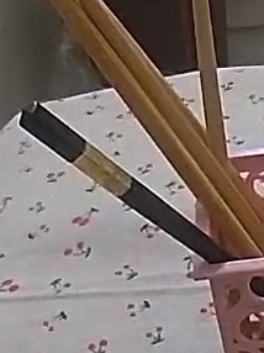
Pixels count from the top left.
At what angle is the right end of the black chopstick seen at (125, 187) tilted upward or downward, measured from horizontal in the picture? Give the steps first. Ends: right (228, 265); left (22, 109)
Result: Down by 37°.
